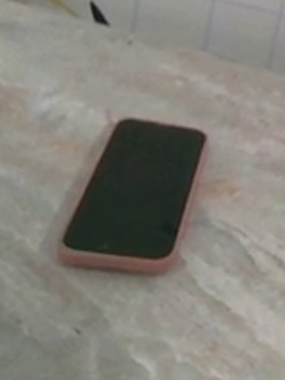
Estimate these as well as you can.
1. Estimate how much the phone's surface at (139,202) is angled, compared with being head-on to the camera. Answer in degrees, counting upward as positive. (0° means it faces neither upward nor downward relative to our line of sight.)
47
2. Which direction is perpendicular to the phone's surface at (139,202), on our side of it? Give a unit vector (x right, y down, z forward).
x=0.04, y=-0.74, z=-0.67
